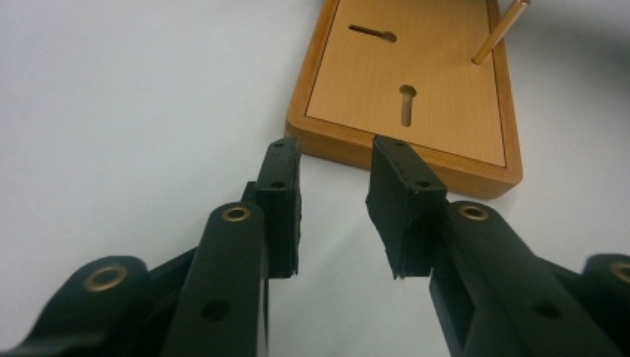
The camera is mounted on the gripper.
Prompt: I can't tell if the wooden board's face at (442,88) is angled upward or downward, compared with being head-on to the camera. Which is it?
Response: up

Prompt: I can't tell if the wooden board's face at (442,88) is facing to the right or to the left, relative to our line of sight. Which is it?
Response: right

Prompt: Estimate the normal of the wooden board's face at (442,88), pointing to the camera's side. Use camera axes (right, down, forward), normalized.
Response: (0.14, -0.48, -0.87)

